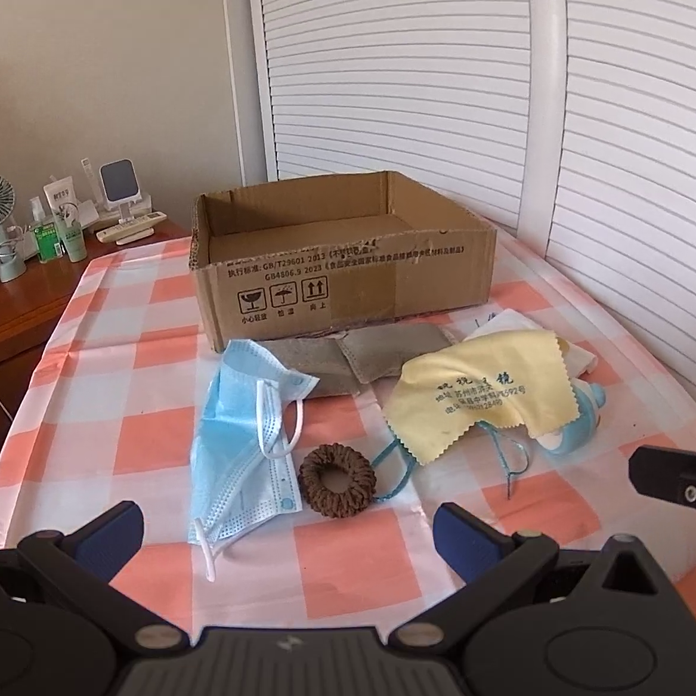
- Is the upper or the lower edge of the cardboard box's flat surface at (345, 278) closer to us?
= Upper
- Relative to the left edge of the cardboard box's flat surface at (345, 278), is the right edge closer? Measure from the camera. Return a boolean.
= False
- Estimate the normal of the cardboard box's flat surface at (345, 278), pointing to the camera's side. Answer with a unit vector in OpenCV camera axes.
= x=0.30, y=0.56, z=-0.77
